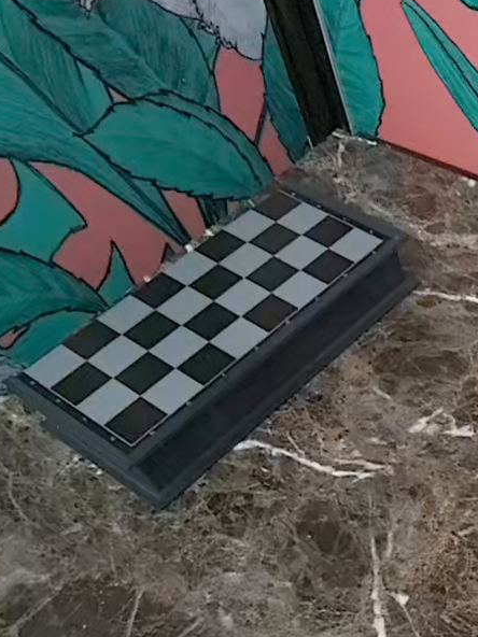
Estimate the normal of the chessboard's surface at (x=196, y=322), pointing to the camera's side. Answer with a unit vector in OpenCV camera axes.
x=-0.34, y=-0.74, z=-0.57
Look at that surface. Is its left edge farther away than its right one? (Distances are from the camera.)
Yes
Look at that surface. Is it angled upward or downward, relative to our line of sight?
Up
